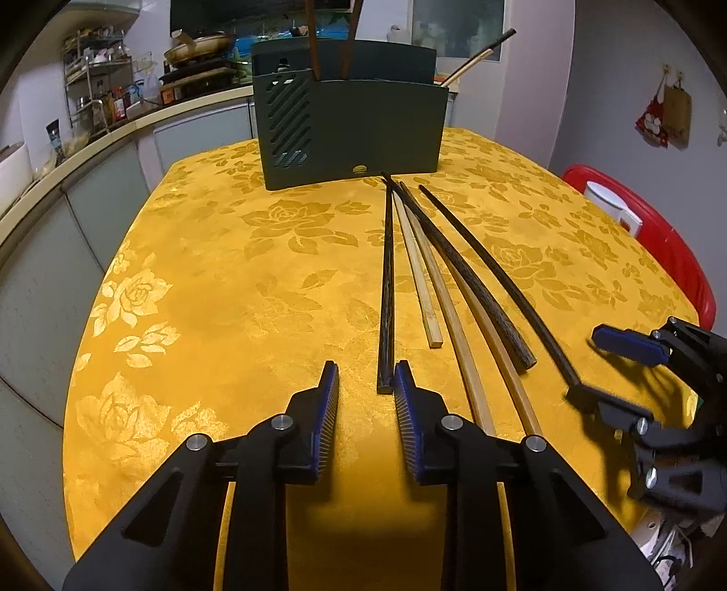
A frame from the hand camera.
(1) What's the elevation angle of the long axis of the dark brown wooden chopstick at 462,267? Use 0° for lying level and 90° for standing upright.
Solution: 0 degrees.
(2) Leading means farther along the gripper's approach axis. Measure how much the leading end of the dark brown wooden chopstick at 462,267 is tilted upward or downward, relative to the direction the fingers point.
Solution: 32 degrees upward.
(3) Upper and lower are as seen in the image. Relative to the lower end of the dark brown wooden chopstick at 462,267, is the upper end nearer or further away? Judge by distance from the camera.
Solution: Further away.
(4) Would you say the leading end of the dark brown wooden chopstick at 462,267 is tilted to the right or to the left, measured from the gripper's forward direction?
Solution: To the left.
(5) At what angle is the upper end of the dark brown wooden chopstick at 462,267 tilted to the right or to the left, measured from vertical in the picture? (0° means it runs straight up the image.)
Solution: 37 degrees to the left.
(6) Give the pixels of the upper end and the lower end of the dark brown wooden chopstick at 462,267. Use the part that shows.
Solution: 384,174 and 530,368
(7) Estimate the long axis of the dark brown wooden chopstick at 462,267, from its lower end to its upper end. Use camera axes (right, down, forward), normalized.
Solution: [-0.26, -0.70, 0.67]
